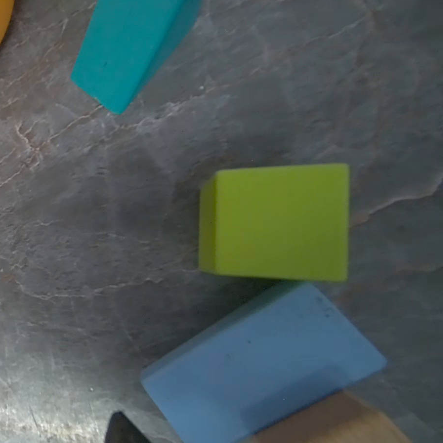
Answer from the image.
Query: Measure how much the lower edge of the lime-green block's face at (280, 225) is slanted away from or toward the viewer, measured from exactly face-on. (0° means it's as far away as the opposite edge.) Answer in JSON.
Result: {"direction": "toward", "degrees": 5}
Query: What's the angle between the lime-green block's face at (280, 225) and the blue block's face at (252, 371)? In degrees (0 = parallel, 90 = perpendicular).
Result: 0 deg
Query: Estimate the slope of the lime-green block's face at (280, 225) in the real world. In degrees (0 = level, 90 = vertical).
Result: 1 deg
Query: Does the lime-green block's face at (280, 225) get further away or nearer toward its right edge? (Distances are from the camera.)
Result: further away
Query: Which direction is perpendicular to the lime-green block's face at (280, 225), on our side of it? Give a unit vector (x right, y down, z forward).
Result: [0.19, -0.09, -0.98]
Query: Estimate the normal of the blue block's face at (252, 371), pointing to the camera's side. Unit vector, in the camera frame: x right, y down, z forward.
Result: [0.19, -0.09, -0.98]
